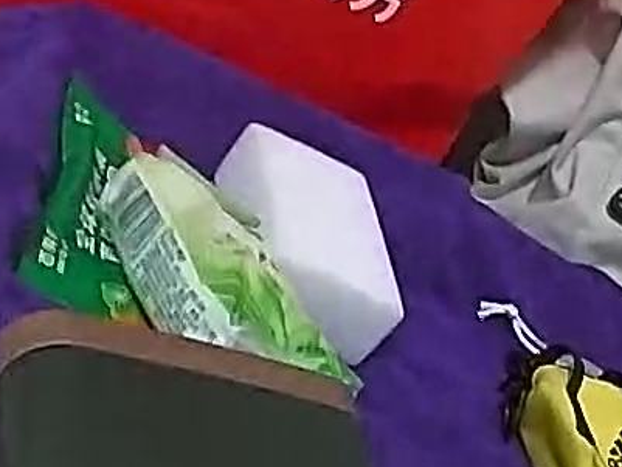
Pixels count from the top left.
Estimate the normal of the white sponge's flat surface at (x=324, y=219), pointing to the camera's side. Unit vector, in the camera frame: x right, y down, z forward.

x=0.55, y=-0.69, z=-0.47

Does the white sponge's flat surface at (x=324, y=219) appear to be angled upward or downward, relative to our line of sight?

Upward.

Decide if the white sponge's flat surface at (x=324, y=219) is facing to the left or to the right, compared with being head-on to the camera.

To the right.

